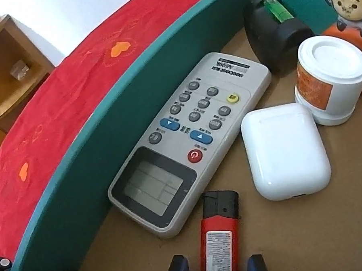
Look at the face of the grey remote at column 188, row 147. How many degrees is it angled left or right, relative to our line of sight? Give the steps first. Normal (right, down, forward): (-0.31, -0.49, -0.81)
Result: left by 18°
